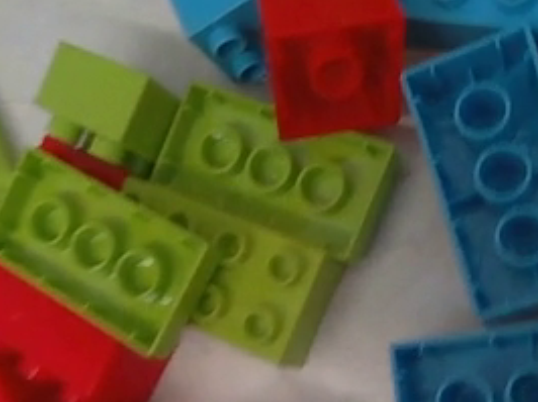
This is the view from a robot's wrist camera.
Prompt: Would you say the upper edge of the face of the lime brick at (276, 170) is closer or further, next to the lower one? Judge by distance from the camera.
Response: further

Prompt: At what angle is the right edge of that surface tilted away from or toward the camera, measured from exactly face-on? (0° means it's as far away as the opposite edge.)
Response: 22° toward the camera

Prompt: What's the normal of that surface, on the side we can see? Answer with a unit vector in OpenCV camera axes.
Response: x=-0.38, y=-0.19, z=-0.91

